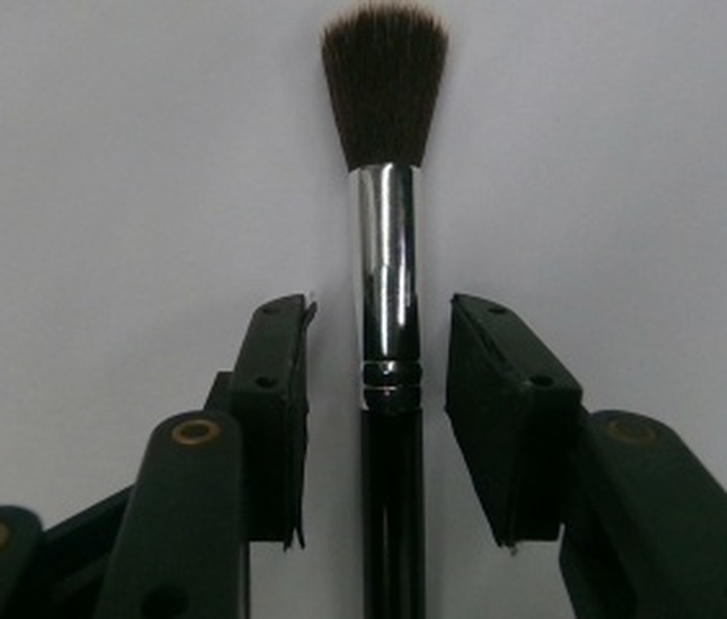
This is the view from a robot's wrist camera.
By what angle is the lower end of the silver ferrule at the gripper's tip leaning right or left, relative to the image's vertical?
3 degrees right
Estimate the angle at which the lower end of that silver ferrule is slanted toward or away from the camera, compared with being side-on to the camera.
5 degrees toward
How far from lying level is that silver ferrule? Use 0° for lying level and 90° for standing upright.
1 degree
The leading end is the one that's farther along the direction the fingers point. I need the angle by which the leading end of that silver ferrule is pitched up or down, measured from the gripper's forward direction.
70 degrees up
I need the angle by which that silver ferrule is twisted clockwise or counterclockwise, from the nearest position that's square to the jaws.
2 degrees counterclockwise
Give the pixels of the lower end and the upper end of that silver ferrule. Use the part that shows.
<393, 411> and <381, 165>
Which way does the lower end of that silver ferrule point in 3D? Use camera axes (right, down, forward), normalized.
[0.04, 1.00, -0.04]
